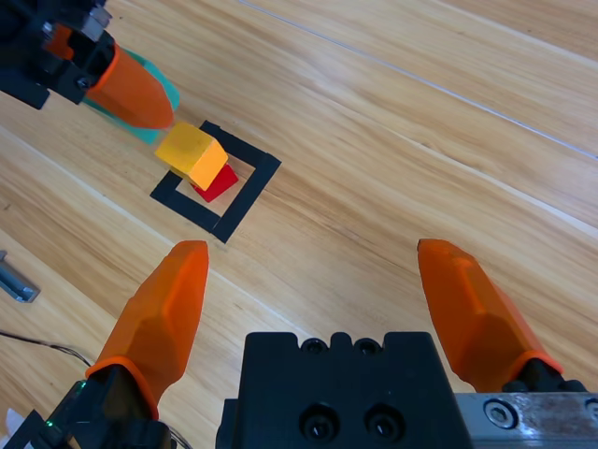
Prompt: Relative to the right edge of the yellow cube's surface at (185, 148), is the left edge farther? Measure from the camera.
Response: yes

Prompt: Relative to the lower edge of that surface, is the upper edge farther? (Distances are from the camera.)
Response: yes

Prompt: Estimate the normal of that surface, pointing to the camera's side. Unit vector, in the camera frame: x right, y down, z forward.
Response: [-0.11, -0.29, -0.95]

